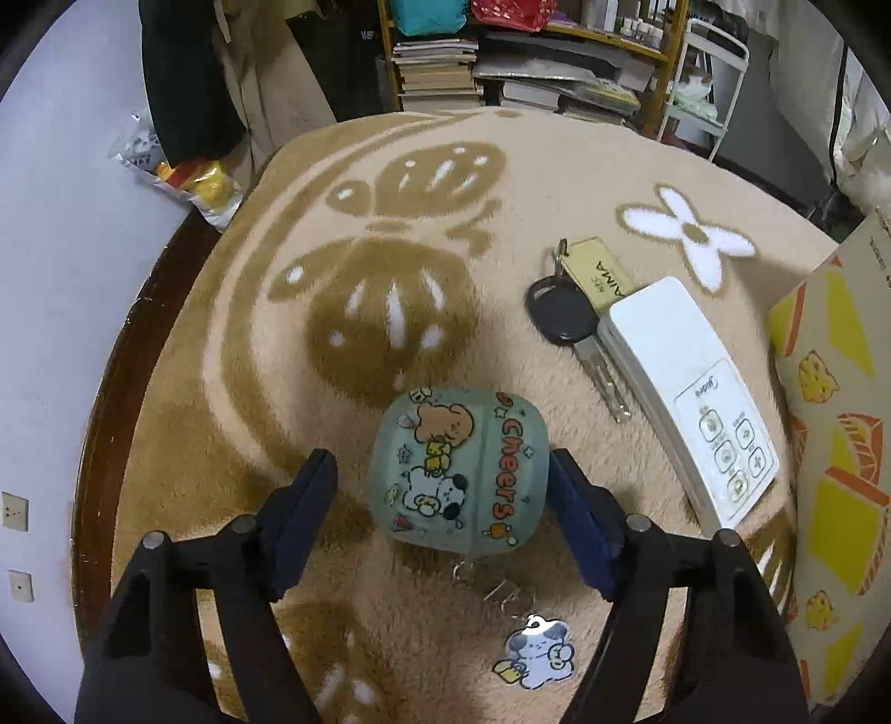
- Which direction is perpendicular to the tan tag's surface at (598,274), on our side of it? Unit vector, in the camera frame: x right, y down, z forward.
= x=-0.03, y=-0.40, z=-0.92
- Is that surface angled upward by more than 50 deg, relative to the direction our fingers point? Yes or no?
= No
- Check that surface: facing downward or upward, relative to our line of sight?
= Up
